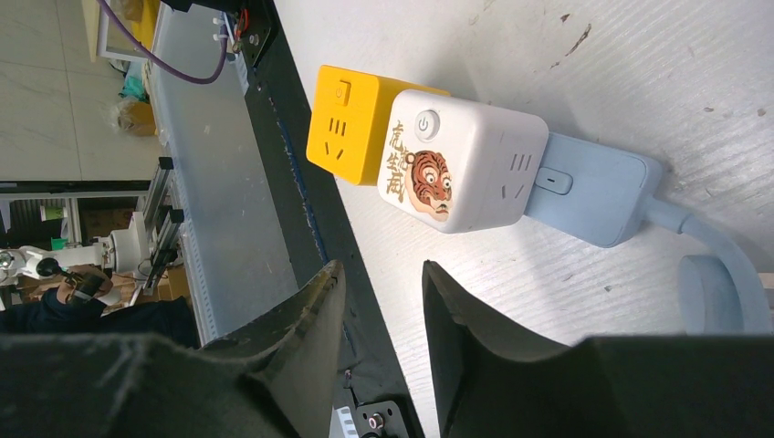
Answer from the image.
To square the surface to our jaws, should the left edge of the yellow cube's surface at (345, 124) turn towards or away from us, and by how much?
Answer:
Turn it 47 degrees towards us.
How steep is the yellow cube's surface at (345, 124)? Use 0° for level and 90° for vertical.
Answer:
1 degree.
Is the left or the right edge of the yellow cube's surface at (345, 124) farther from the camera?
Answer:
Left.
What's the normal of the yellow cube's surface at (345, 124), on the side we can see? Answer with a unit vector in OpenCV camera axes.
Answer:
[-0.74, 0.06, -0.68]
